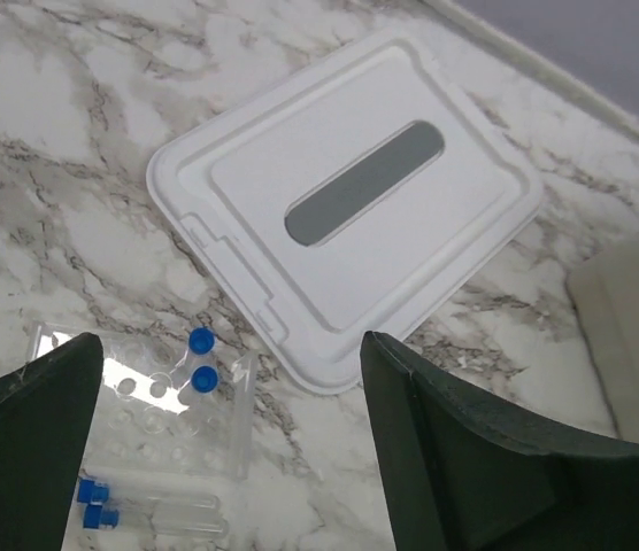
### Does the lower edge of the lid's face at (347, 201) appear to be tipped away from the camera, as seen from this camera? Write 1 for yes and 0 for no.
0

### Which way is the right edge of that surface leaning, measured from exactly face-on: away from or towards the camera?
Away

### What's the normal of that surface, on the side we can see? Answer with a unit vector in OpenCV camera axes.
(0.34, -0.30, -0.89)

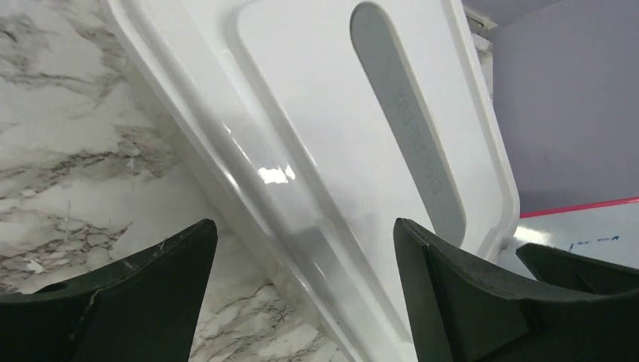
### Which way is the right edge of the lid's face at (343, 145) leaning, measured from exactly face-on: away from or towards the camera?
Away

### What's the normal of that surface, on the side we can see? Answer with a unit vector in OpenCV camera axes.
(0.61, 0.00, -0.79)

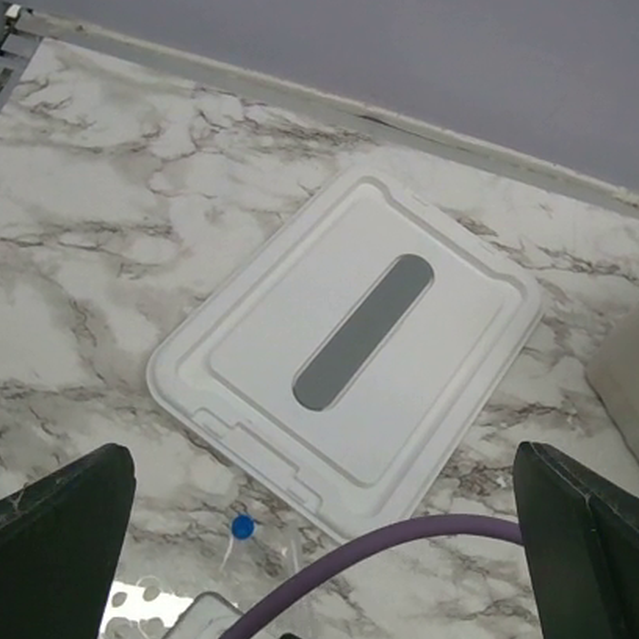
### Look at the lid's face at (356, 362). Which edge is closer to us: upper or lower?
Lower

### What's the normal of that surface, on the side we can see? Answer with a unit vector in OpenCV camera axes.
(0.17, -0.48, -0.86)

